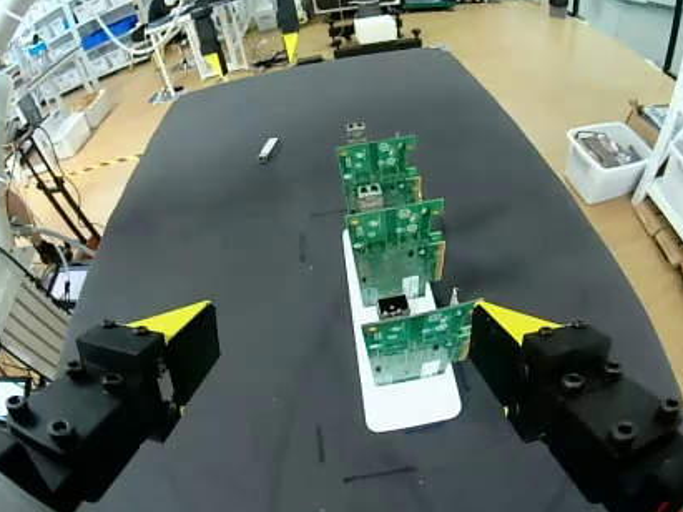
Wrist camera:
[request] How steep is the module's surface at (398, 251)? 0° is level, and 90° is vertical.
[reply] 88 deg.
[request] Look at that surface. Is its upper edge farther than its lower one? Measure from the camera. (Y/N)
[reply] N
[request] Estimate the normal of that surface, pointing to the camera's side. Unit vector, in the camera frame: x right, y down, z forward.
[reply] x=0.06, y=0.77, z=-0.63
